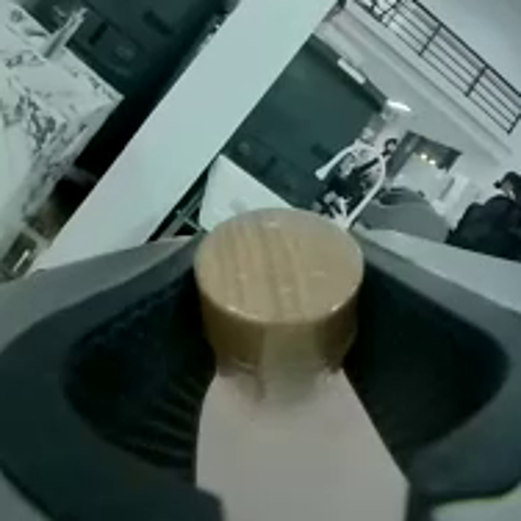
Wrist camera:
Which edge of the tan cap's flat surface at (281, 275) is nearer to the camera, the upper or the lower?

lower

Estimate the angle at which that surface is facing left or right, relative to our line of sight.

0°

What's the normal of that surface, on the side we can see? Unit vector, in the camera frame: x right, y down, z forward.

(-0.04, -0.48, -0.88)

